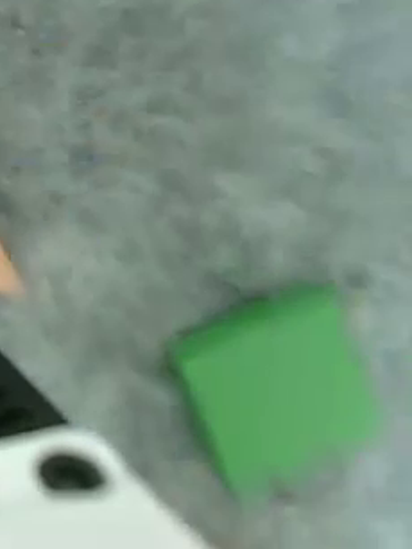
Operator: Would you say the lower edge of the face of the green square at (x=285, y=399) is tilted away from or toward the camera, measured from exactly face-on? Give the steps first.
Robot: Normal (right, down, forward): [0.46, 0.28, -0.84]
Result: Away from the camera.
